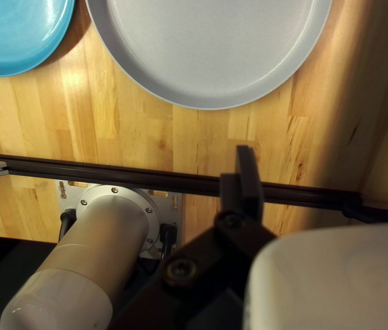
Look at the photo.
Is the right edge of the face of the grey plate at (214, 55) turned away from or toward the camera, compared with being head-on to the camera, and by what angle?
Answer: 6 deg toward the camera.
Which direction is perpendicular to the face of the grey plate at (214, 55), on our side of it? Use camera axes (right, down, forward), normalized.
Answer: x=-0.16, y=0.44, z=-0.88
